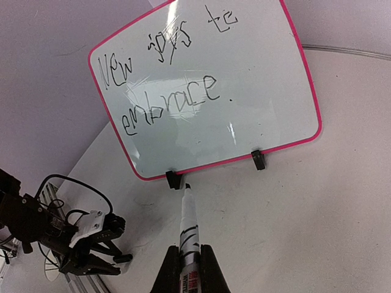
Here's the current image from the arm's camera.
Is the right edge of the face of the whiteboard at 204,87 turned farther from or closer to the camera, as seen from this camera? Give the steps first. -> Normal (right, down, forward): (-0.27, 0.37, -0.89)
Result: Closer
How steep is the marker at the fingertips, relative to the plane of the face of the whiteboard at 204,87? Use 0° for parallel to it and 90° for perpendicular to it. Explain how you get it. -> Ends: upper 189,184; lower 190,292
Axis, lower to upper (right, down, forward): (-0.03, -0.35, 0.94)
Other normal: (-0.27, 0.37, -0.89)
Result: 72 degrees
